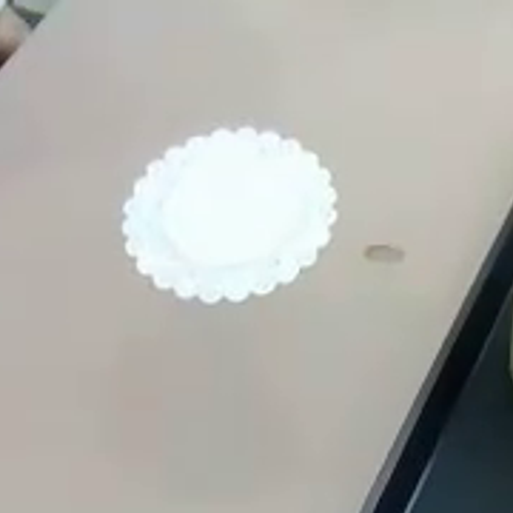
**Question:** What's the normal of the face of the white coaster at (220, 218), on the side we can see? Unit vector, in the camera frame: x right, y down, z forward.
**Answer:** x=-0.10, y=-0.55, z=-0.83

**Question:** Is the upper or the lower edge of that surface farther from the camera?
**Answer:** Upper.

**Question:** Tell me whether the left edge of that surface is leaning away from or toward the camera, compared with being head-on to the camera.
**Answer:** Away.

